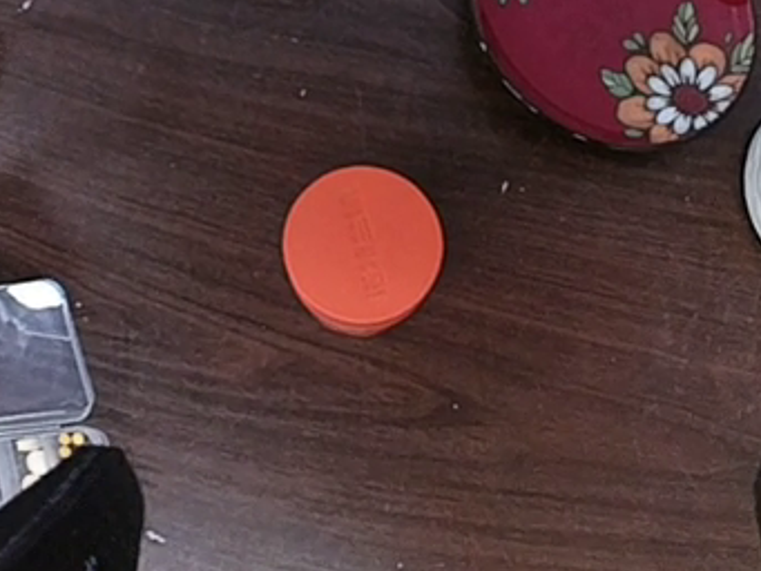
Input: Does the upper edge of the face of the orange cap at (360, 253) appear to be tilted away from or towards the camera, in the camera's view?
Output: away
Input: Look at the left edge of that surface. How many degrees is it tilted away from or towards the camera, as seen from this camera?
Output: 1° towards
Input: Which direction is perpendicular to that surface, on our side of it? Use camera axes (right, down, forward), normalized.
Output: (0.05, -0.10, -0.99)
